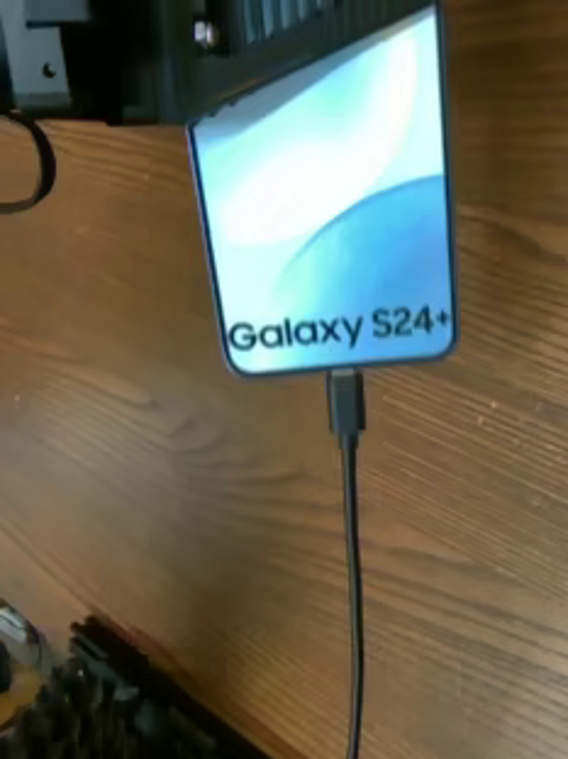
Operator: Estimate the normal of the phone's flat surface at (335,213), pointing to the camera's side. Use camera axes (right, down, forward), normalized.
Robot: x=-0.11, y=0.30, z=-0.95
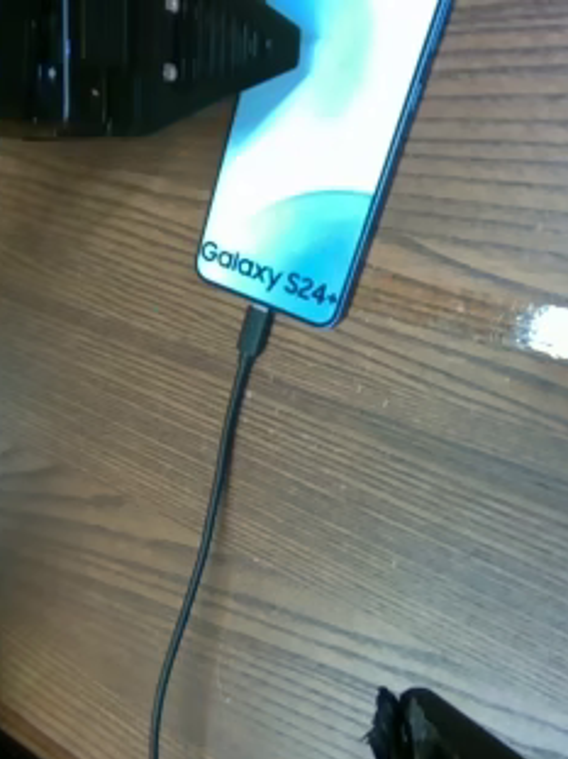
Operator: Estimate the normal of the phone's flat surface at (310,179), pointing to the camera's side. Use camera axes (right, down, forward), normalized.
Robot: x=-0.47, y=0.13, z=-0.87
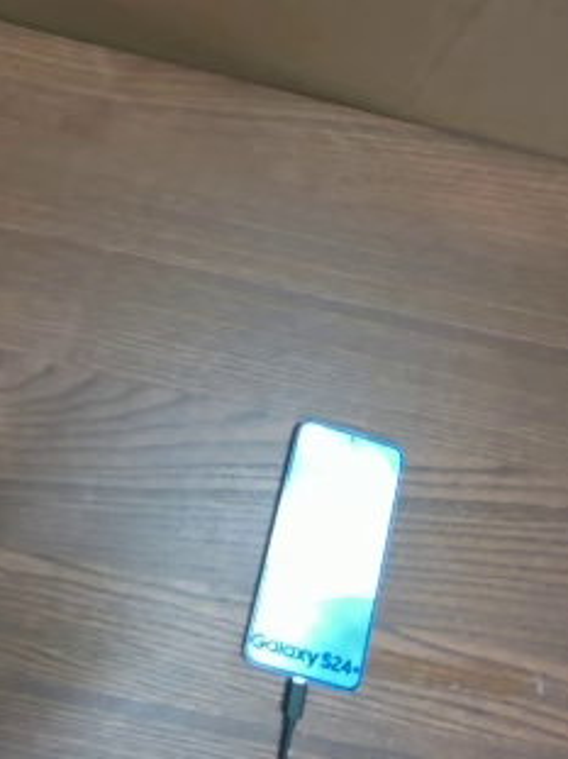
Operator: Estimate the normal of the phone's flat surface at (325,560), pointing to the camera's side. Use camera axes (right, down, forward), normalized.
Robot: x=0.24, y=-0.23, z=-0.94
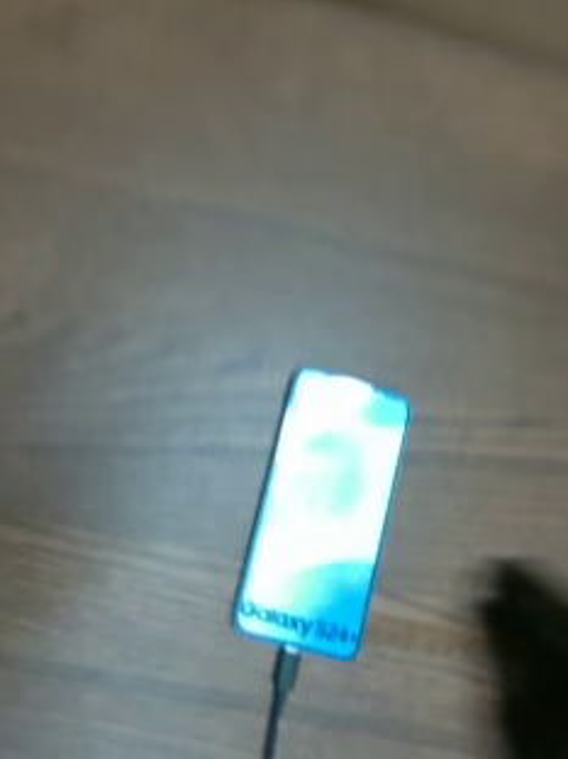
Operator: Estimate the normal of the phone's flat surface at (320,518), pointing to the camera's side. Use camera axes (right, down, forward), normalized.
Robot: x=0.24, y=-0.10, z=-0.96
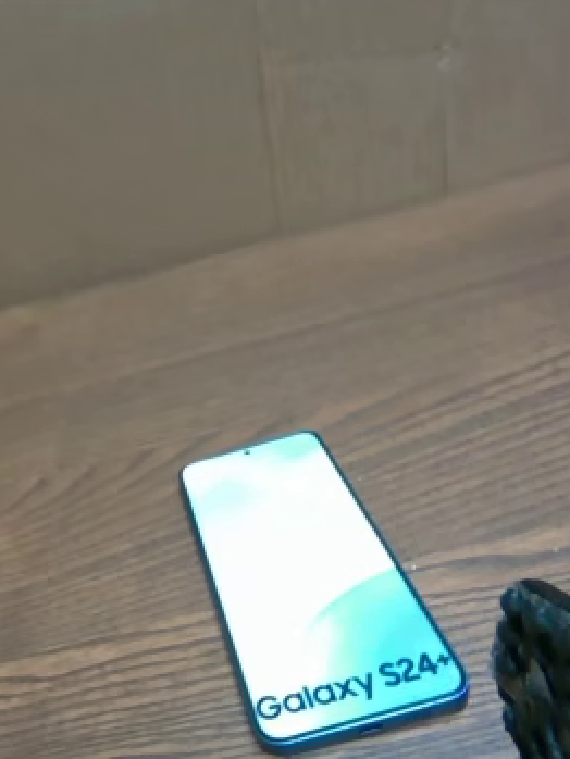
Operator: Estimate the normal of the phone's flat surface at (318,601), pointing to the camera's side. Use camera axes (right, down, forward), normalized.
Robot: x=-0.13, y=-0.82, z=-0.55
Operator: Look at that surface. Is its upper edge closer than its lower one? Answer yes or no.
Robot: no
